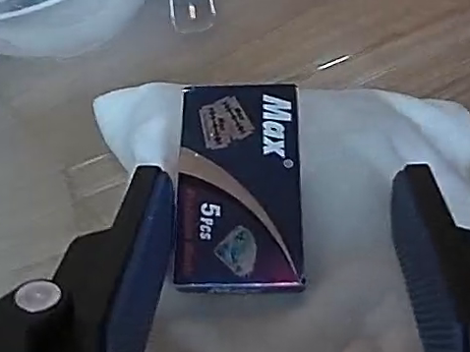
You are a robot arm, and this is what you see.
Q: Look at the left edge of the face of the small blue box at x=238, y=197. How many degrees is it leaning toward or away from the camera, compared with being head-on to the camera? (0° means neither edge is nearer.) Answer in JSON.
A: {"direction": "away", "degrees": 4}
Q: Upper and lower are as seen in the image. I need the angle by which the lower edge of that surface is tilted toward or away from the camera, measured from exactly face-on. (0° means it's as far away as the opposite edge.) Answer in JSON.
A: {"direction": "toward", "degrees": 21}
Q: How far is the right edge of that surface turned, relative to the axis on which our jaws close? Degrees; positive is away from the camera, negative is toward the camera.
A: -1
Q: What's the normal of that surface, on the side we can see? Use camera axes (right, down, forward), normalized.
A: (-0.07, -0.39, -0.92)
